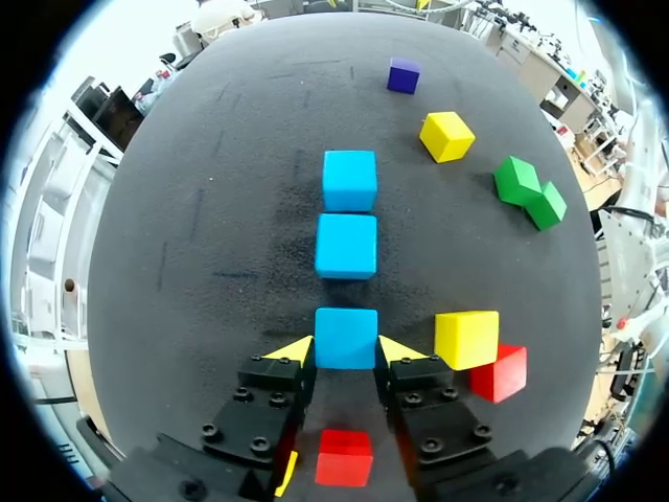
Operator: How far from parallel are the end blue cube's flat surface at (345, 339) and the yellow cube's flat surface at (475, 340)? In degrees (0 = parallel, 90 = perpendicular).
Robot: 3 deg.
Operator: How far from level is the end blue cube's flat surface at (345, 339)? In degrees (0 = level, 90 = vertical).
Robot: 2 deg.
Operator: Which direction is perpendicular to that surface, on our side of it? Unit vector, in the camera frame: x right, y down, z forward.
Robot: (-0.01, -0.24, -0.97)
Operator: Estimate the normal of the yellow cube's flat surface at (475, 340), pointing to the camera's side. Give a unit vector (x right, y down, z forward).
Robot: (-0.06, -0.27, -0.96)
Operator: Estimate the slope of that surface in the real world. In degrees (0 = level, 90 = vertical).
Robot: 1 deg.
